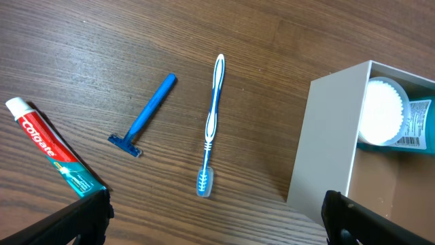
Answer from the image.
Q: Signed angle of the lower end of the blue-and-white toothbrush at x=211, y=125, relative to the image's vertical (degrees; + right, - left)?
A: -8
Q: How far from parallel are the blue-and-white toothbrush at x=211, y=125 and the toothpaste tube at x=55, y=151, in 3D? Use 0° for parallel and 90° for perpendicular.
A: 46°
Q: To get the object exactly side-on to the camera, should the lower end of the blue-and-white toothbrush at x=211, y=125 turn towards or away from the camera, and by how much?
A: Turn it 10° away from the camera
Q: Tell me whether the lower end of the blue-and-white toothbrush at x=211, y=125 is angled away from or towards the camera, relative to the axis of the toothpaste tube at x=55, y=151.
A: Towards the camera
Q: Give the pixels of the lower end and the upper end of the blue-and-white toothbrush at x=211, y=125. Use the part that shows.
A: x=201, y=196 and x=221, y=54
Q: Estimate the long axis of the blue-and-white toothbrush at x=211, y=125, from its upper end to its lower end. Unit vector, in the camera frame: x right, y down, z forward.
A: (-0.13, 0.98, -0.18)
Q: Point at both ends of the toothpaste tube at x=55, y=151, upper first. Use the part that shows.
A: x=10, y=99 and x=94, y=196
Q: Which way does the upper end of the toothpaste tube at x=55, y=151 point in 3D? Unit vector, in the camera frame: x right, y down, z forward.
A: (-0.55, -0.82, -0.18)
